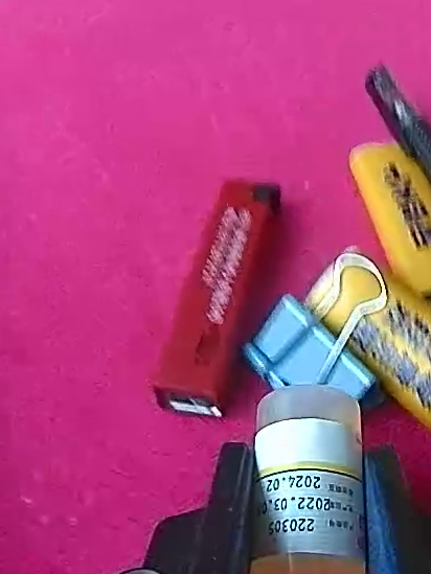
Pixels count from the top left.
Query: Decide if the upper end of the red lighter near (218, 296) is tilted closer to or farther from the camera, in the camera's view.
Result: Farther.
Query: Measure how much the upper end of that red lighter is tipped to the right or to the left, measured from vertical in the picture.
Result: 16° right.
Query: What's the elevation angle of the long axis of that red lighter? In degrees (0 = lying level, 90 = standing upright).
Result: 1°.
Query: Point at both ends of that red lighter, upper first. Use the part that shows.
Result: (254, 177) and (183, 416)
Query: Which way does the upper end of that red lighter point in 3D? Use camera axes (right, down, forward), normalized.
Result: [0.23, -0.75, 0.63]
